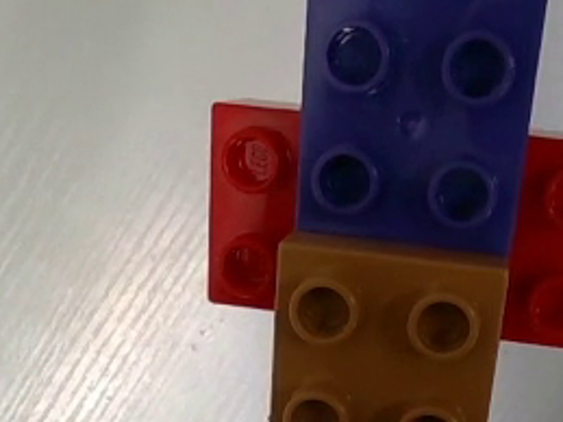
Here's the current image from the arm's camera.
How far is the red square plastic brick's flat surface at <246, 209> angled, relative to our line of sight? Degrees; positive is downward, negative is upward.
2

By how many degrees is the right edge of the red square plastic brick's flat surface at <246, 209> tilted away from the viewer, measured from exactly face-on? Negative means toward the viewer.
-21

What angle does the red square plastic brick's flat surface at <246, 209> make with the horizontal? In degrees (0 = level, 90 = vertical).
18 degrees

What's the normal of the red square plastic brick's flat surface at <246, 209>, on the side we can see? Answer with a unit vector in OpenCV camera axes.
(-0.32, 0.04, -0.95)

